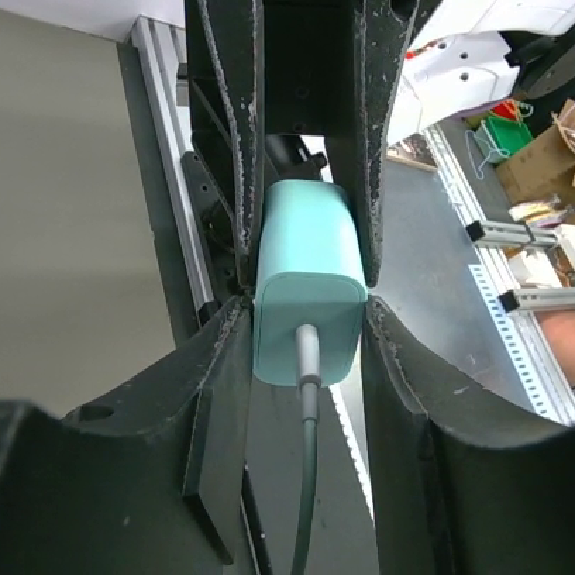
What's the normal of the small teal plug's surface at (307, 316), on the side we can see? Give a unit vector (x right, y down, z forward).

[0.00, 0.55, -0.83]

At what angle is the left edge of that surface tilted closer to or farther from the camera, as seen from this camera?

Closer to the camera by 3 degrees

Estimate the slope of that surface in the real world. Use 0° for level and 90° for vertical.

70 degrees

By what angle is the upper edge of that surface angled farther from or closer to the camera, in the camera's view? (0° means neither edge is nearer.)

Closer to the camera by 37 degrees

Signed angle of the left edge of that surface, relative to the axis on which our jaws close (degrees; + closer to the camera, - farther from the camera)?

2

